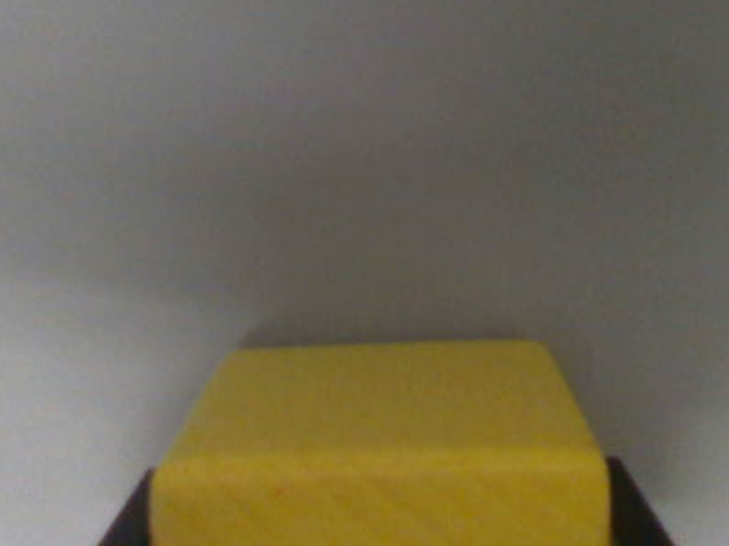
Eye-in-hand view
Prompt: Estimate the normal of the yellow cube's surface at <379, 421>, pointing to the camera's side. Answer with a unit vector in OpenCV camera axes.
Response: x=-0.02, y=-0.97, z=-0.24

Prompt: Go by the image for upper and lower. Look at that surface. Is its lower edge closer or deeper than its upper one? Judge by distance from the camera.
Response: closer

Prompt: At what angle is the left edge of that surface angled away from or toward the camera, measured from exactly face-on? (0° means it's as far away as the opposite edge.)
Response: 3 degrees away

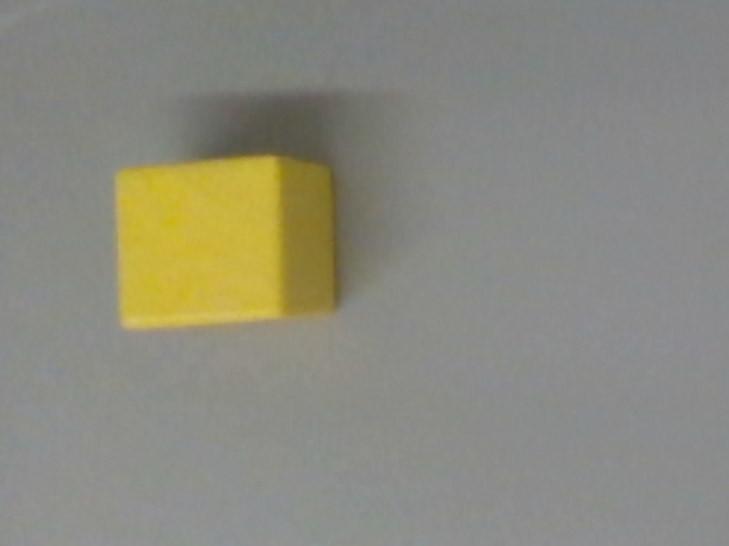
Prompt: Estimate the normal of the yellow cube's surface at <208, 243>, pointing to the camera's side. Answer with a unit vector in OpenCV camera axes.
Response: x=-0.28, y=-0.08, z=-0.96

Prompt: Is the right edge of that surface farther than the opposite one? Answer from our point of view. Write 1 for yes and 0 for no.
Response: 0

